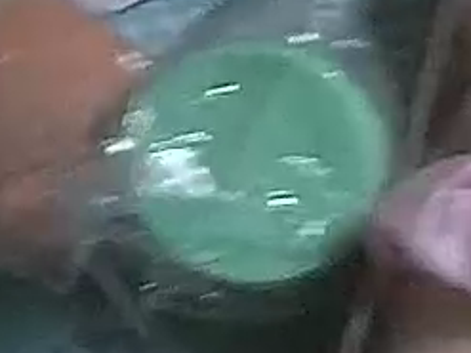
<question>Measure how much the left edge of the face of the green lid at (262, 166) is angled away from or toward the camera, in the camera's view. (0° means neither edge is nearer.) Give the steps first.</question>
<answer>Normal (right, down, forward): [0.21, 0.06, -0.98]
Result: Toward by 13°.</answer>
